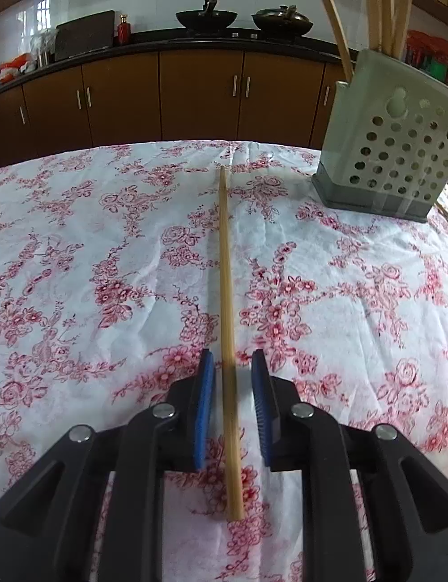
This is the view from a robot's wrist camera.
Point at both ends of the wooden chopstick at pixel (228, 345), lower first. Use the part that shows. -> (236, 520) and (221, 166)
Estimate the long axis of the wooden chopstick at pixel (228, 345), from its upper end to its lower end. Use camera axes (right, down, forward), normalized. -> [0.02, 0.79, -0.61]
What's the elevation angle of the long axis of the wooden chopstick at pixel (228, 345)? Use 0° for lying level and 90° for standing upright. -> 0 degrees
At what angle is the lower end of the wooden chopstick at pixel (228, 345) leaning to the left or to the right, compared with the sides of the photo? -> 2 degrees right
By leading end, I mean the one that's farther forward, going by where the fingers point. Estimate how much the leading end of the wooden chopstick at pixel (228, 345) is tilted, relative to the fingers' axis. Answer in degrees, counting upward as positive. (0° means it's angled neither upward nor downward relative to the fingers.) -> 37
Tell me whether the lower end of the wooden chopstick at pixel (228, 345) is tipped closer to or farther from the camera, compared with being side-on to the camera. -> Closer
